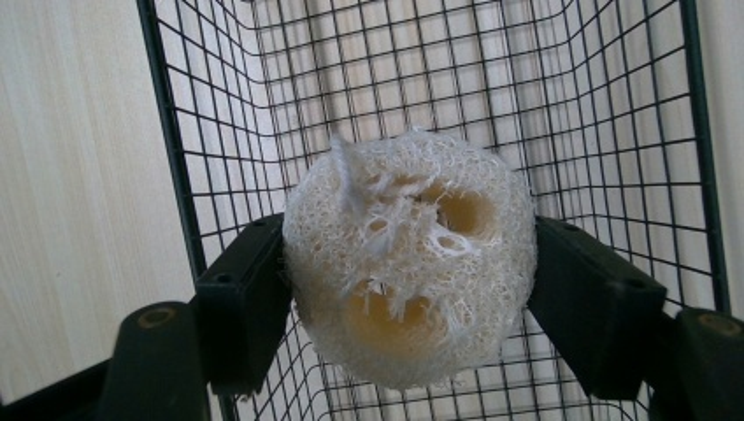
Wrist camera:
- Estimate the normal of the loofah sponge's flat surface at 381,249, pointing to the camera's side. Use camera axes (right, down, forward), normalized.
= [0.04, 0.18, -0.98]
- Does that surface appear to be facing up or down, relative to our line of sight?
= down
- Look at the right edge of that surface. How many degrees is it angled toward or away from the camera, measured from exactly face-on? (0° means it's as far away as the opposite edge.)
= away by 4°
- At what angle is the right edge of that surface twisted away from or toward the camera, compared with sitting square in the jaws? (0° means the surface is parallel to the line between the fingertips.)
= away by 2°
